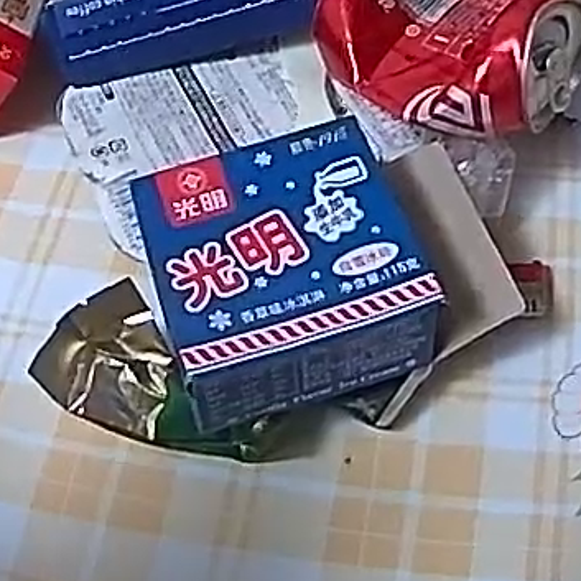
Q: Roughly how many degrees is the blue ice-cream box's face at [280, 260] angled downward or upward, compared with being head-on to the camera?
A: 30° up
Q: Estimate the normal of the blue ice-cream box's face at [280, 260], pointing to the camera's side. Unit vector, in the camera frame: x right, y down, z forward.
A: x=-0.04, y=-0.48, z=-0.88
